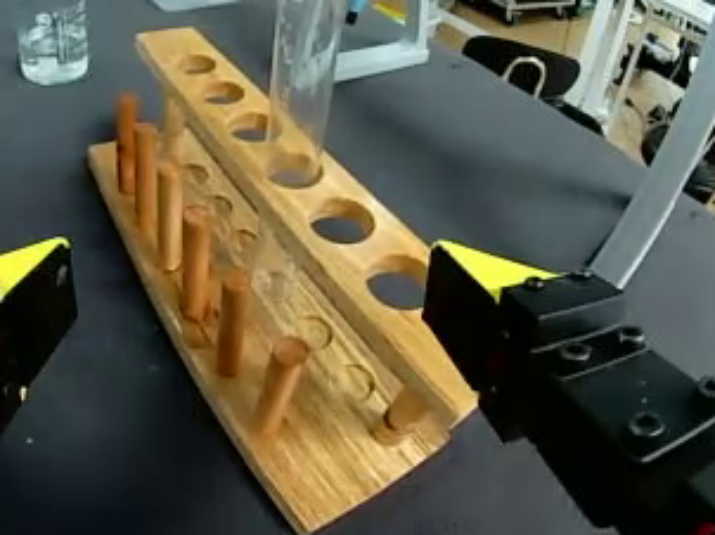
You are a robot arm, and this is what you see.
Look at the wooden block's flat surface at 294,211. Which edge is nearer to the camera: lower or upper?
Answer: The lower edge.
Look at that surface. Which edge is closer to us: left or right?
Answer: The left edge.
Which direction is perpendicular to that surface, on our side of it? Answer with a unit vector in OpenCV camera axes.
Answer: [0.19, -0.64, -0.75]
